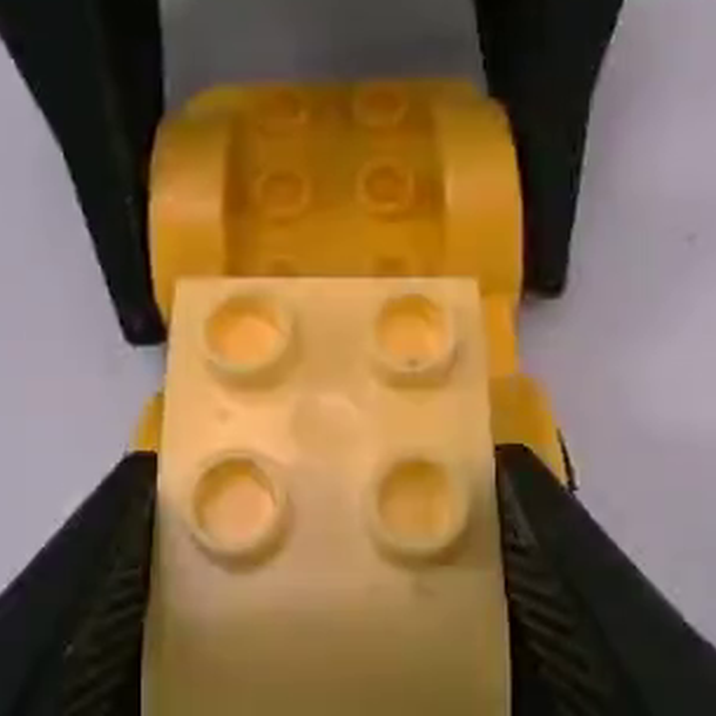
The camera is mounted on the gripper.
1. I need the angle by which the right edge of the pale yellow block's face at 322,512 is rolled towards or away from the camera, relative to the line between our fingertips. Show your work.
Normal (right, down, forward): [0.01, -0.32, -0.95]
Line between the fingertips: [1.00, -0.01, 0.02]
Result: 0°.
